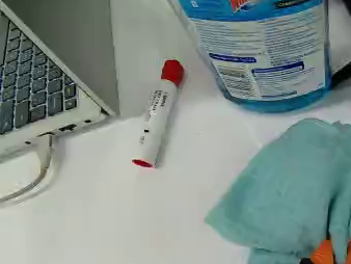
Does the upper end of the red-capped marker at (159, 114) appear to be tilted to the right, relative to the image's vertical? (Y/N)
Y
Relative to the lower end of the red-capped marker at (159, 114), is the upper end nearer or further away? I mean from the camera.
further away
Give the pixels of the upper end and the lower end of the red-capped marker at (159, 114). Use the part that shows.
(176, 61) and (142, 166)
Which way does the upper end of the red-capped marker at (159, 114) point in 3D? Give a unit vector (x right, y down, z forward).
[0.27, -0.85, 0.46]
